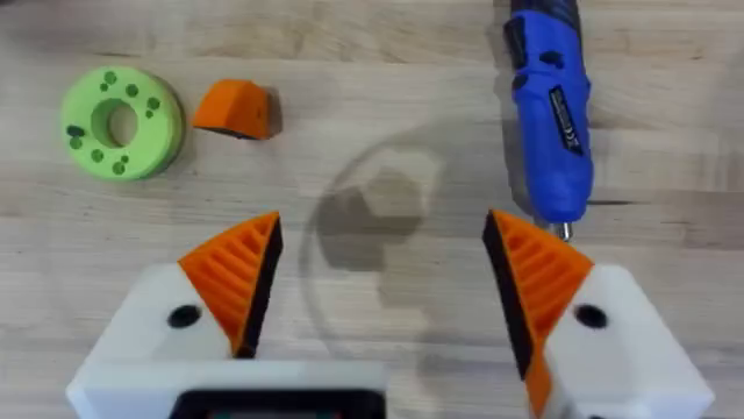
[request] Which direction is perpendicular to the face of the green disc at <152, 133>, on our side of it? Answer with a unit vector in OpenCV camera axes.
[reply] x=-0.05, y=0.08, z=-1.00
